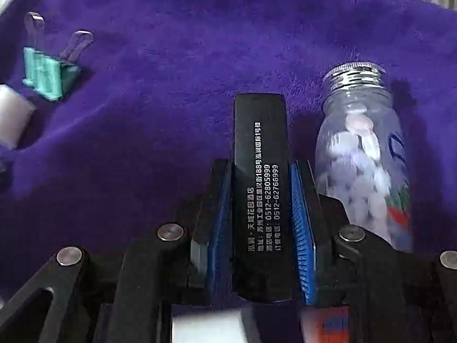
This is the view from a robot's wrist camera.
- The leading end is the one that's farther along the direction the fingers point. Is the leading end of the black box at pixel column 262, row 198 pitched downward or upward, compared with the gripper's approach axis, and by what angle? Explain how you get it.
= Ends: upper column 260, row 92; lower column 264, row 303
Axis, lower to upper (right, down, forward): x=0.02, y=-0.97, z=0.24
Fingers: x=0.09, y=-0.50, z=0.86
Result: Upward by 46 degrees.
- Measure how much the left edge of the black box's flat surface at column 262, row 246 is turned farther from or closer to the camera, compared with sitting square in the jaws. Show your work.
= Normal (right, down, forward): x=-0.11, y=-0.19, z=-0.98
Line between the fingertips: x=1.00, y=0.01, z=-0.09
Result: Farther from the camera by 1 degree.
